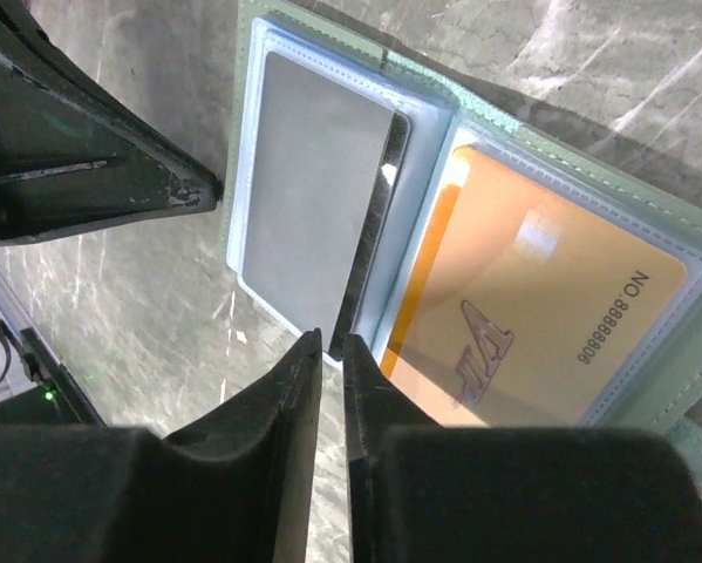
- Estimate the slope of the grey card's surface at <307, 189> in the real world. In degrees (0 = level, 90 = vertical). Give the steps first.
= Normal (right, down, forward): x=-0.68, y=0.31, z=-0.66
Up: x=-0.68, y=0.31, z=-0.67
Result: 0°
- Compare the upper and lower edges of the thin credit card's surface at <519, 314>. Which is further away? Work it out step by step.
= Normal (right, down, forward): x=-0.68, y=0.33, z=-0.66
Result: the lower edge
